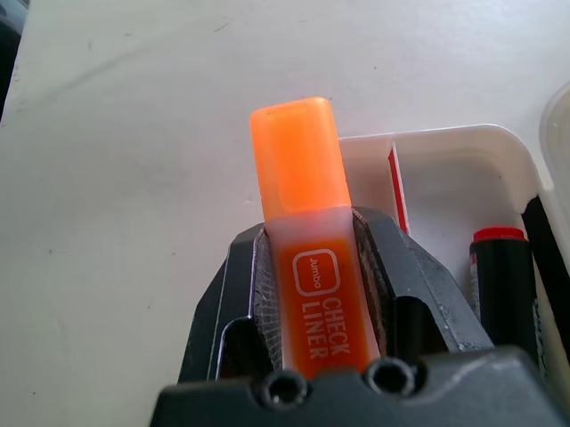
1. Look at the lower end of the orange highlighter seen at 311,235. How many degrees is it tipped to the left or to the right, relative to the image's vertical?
10° to the right.
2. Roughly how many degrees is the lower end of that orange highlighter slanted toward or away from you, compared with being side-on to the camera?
7° toward me.
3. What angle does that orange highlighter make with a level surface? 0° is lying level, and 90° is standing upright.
15°.
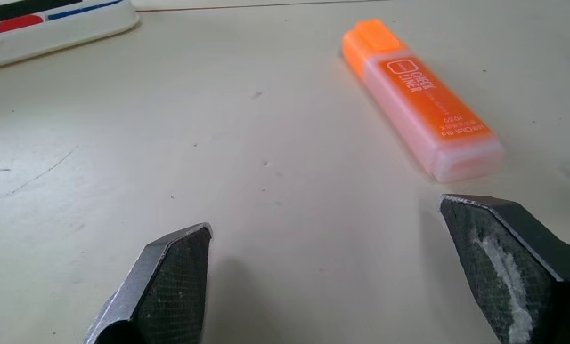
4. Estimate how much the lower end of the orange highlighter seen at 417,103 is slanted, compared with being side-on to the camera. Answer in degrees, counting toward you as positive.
46
